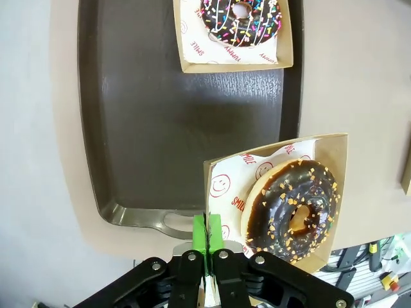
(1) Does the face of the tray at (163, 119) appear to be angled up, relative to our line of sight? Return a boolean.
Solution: false
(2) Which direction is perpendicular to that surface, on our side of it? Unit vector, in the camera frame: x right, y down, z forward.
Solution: (0.01, 0.34, -0.94)
